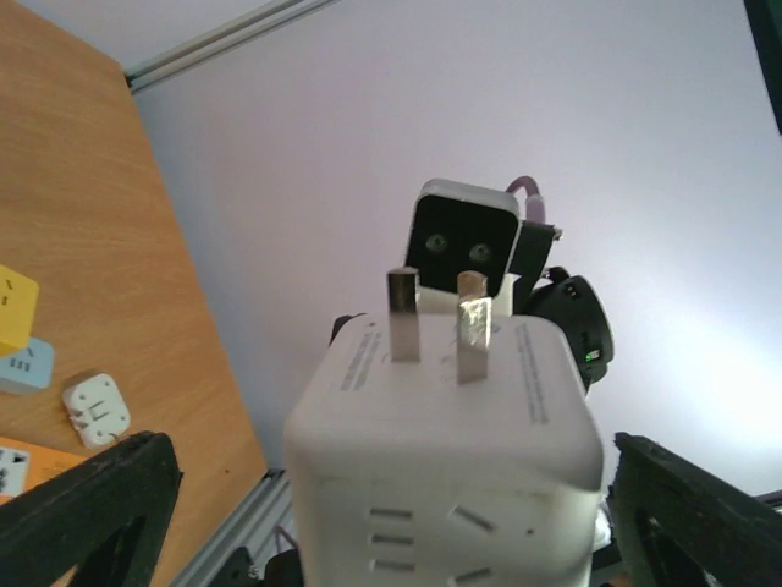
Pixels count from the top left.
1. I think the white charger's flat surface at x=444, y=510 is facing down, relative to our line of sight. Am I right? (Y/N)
Y
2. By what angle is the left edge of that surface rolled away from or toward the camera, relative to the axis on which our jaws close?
9° away
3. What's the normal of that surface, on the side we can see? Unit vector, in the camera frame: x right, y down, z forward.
x=-0.16, y=0.36, z=-0.92
